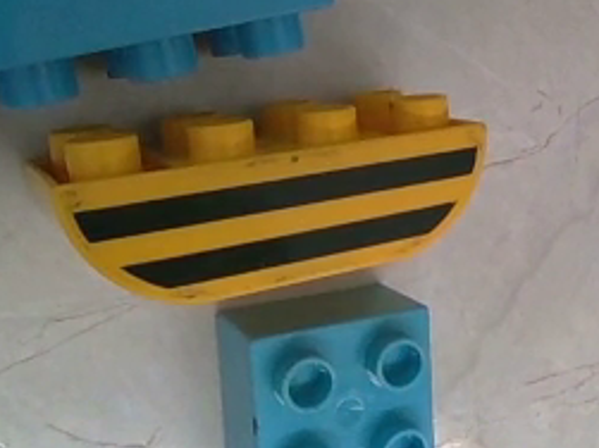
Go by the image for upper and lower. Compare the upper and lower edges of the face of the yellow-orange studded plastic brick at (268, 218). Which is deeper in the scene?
the lower edge

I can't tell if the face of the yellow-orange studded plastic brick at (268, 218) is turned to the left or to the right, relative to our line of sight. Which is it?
to the right

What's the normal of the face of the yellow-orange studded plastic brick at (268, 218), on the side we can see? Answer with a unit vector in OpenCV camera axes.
x=0.34, y=0.15, z=-0.93

